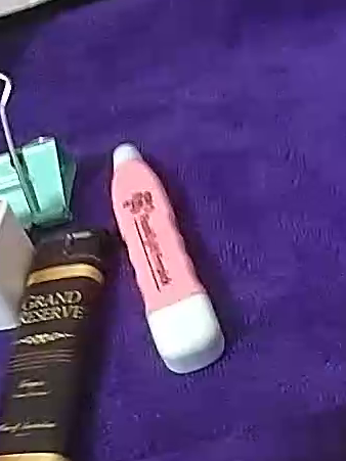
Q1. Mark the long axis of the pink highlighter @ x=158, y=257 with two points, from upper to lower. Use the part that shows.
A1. x=122, y=144 and x=198, y=369

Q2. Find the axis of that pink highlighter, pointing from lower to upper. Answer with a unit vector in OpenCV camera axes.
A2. (-0.24, -0.63, 0.73)

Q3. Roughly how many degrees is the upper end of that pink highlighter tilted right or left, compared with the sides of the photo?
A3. 19 degrees left

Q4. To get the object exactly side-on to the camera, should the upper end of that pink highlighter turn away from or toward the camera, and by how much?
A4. turn it 47 degrees toward the camera

